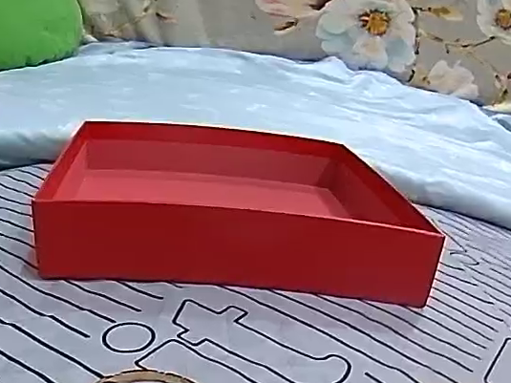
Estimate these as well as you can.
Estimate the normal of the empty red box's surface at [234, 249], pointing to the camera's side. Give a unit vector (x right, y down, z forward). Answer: x=0.13, y=0.33, z=-0.94
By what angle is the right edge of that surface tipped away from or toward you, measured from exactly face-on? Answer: 6° away.
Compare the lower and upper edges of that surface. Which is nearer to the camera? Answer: Upper.
